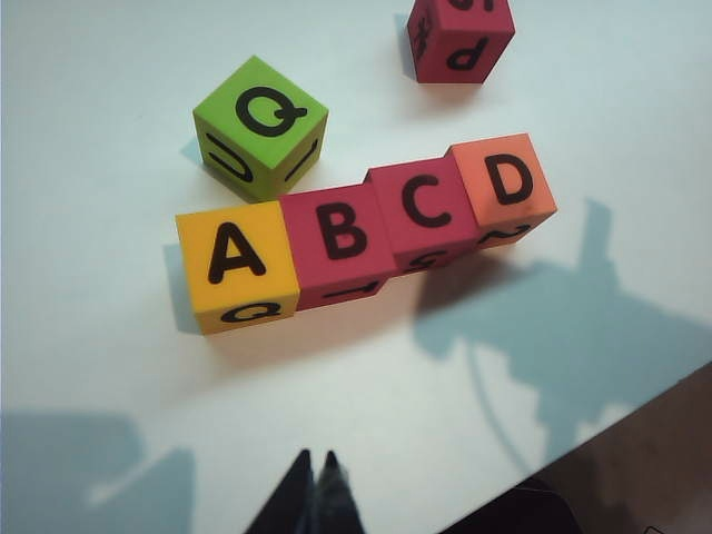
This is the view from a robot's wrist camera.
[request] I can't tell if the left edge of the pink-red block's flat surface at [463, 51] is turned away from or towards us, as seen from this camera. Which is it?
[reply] towards
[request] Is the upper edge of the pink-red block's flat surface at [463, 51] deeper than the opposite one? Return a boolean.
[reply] false
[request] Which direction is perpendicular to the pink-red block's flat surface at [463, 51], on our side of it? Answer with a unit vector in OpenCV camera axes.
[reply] x=0.13, y=0.95, z=-0.30
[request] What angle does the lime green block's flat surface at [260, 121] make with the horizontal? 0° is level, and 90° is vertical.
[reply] 0 deg
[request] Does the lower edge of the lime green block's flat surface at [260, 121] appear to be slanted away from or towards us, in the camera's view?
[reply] towards
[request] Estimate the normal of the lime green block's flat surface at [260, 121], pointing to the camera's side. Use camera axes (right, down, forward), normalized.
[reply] x=0.19, y=-0.31, z=-0.93
